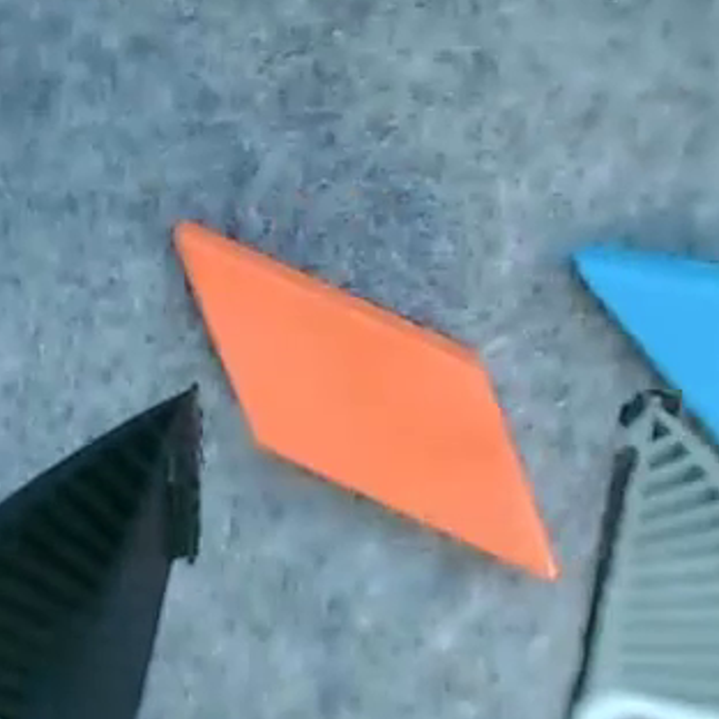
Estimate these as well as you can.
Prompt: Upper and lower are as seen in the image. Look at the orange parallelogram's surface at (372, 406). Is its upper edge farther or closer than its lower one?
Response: closer

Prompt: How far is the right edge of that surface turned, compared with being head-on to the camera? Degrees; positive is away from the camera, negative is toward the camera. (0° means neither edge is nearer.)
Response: -2

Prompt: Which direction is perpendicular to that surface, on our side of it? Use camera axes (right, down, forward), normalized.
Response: (-0.04, 0.34, -0.94)

